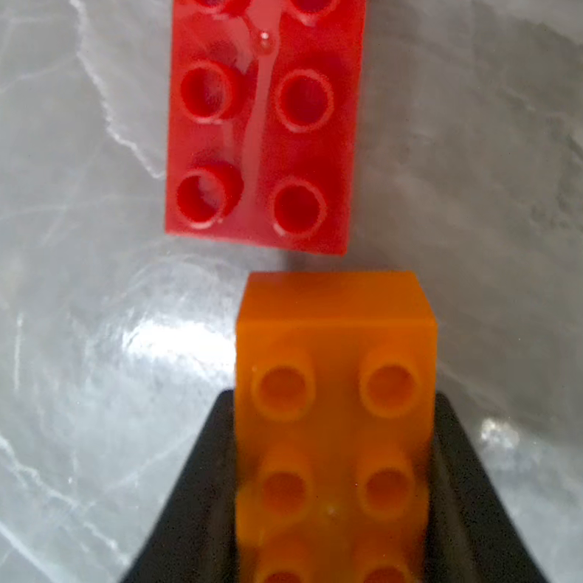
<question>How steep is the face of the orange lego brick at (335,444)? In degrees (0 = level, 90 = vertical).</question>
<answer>5 degrees</answer>
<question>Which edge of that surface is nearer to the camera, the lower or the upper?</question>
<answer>upper</answer>
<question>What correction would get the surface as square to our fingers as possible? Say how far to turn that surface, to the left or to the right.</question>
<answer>turn it 2 degrees right</answer>
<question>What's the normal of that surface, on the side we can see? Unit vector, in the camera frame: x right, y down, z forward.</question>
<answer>[-0.12, 0.35, -0.93]</answer>
